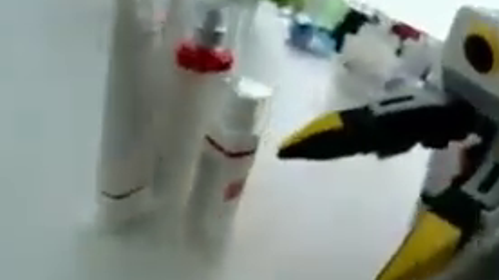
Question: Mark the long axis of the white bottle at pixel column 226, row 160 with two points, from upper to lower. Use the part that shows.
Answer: column 252, row 80 and column 201, row 240

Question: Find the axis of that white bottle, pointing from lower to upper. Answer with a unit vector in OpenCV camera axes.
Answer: x=0.30, y=-0.87, z=-0.39

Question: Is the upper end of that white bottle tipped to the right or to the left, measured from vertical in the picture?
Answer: right

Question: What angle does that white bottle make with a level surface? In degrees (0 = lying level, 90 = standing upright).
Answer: 87 degrees

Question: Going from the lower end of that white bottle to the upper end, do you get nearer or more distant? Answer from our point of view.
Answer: nearer

